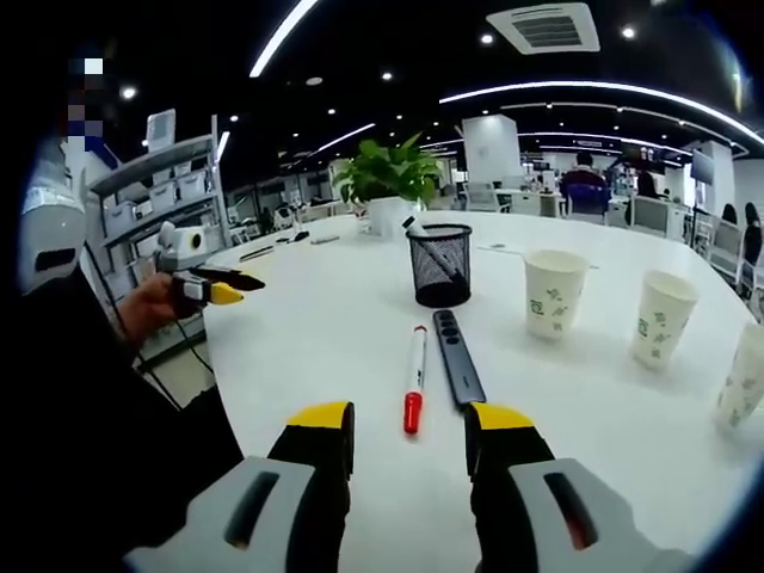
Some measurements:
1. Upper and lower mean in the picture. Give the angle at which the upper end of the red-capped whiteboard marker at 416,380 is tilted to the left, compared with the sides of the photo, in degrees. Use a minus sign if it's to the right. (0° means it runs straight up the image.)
-6
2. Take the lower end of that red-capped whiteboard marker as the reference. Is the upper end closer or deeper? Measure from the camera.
deeper
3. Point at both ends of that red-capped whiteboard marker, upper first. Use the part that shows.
421,326 and 410,434
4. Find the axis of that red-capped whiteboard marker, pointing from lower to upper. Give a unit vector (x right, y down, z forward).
(0.18, -0.41, 0.89)
